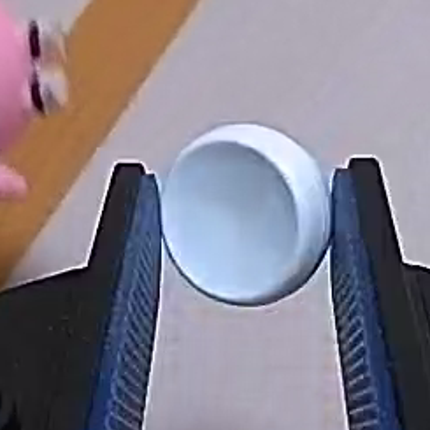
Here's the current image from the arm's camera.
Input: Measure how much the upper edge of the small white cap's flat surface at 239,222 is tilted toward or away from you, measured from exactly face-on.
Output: 4° toward
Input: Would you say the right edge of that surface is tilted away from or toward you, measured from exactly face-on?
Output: Toward
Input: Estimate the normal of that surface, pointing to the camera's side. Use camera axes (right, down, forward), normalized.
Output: (-0.47, 0.05, -0.88)
